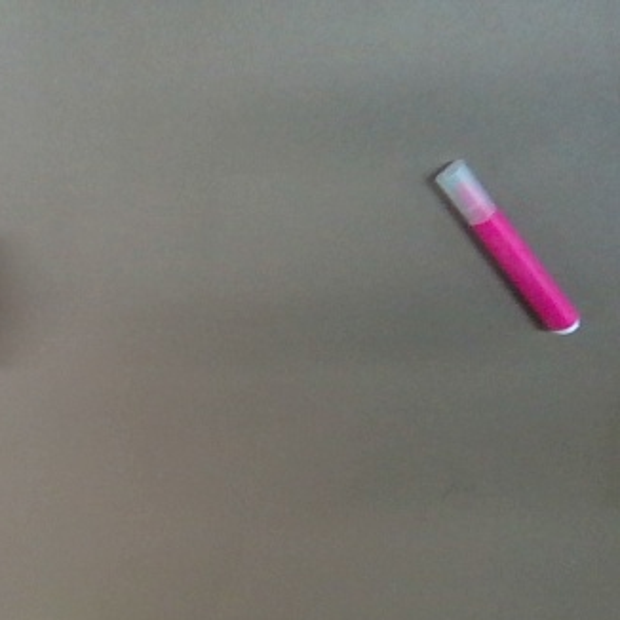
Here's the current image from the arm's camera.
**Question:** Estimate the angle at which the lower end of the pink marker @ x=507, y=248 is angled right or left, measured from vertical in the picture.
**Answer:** Right by 38 deg.

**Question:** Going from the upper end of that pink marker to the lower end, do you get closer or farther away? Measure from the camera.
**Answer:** Farther away.

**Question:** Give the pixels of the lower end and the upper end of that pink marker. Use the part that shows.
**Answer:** x=571, y=331 and x=445, y=167

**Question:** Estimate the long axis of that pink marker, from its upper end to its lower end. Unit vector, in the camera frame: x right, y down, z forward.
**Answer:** (0.60, 0.69, 0.39)

